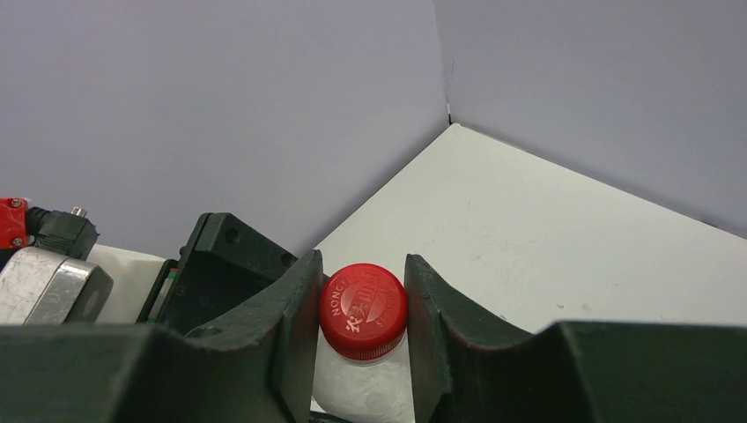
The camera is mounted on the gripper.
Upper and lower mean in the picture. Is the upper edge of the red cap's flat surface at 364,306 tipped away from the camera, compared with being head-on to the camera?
Yes.
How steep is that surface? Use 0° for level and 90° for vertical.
11 deg.
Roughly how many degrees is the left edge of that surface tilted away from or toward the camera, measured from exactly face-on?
5 deg away from the camera.
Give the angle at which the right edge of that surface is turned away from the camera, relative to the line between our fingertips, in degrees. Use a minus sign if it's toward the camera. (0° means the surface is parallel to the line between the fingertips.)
-4
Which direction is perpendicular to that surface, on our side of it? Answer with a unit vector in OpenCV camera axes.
[-0.07, -0.58, -0.81]
